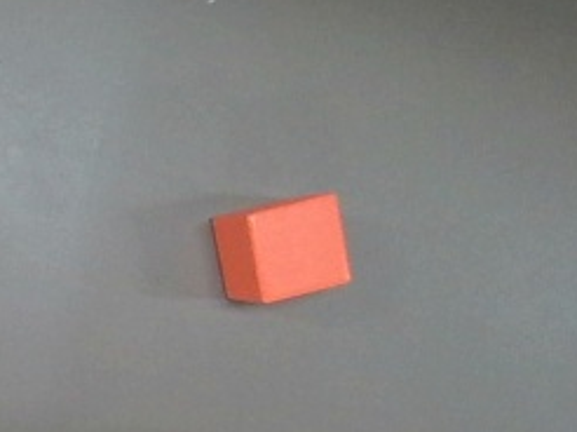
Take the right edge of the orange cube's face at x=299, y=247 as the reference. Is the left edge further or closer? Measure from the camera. Closer.
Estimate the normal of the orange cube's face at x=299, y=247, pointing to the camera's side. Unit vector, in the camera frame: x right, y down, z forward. [0.44, 0.05, -0.90]
